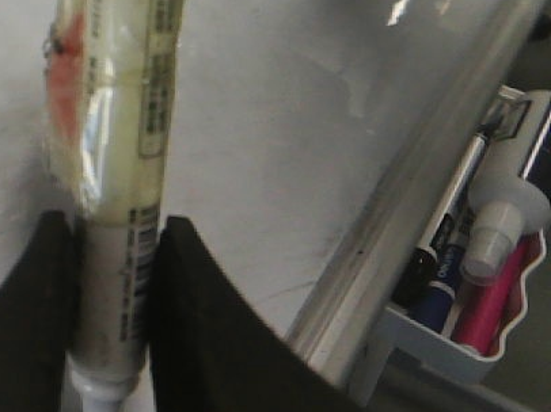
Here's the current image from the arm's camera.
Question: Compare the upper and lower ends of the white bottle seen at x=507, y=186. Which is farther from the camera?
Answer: The upper end.

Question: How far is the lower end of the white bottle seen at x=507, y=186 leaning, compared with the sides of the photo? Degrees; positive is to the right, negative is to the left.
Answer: -14

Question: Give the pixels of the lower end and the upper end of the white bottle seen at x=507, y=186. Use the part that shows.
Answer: x=482, y=285 and x=532, y=88

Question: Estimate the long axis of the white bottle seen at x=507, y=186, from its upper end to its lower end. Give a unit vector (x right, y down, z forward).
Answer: [-0.39, 0.74, -0.55]

